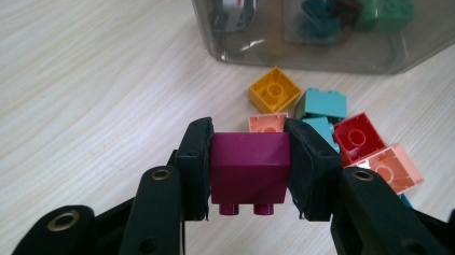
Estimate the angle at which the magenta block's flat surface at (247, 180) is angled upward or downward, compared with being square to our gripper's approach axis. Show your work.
Normal (right, down, forward): [0.01, 0.43, -0.90]
Fingers: [0.00, -0.31, 0.95]
Result: 8° down

